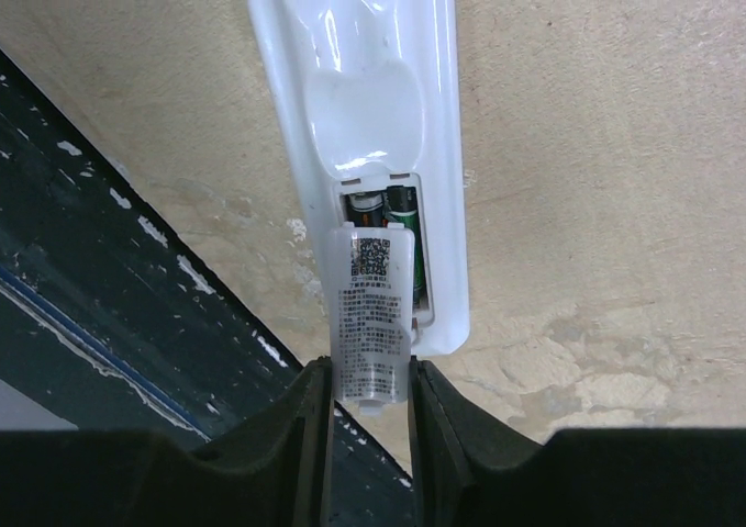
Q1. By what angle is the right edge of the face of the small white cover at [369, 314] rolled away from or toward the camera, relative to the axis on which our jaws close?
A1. 3° toward the camera

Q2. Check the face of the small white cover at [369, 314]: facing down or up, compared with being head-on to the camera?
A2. down

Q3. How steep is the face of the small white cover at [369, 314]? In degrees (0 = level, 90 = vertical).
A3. 16°

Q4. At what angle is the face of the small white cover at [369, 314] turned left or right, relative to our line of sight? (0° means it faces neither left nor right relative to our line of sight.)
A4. 5° left

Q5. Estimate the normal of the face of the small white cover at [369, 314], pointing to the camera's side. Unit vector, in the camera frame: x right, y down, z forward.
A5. (-0.07, 0.33, -0.94)

